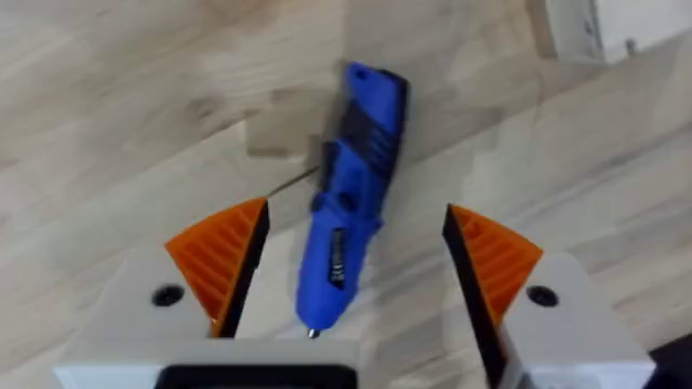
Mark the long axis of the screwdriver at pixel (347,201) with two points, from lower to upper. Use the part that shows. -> (300,334) and (392,72)
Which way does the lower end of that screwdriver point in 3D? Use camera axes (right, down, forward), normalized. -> x=-0.31, y=0.90, z=0.30
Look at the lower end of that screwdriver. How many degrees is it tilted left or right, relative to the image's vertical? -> 19 degrees left
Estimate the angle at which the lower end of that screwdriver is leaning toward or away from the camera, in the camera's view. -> 21 degrees away from the camera
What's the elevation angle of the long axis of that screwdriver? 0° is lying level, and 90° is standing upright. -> 3 degrees
